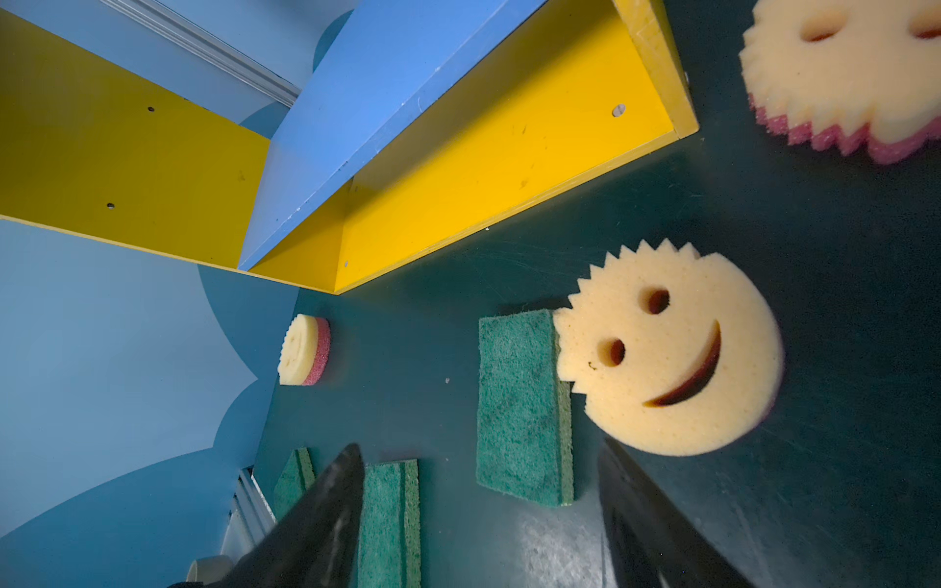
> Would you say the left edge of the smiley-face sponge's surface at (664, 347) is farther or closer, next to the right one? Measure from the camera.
Farther.
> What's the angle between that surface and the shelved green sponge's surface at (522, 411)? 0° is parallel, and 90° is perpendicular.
2°.
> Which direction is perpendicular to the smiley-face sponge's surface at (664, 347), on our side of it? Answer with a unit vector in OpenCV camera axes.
(-0.69, -0.21, -0.69)
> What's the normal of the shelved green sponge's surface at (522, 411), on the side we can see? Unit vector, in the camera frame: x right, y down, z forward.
(-0.72, -0.21, -0.67)
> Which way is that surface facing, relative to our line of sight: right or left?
Left.
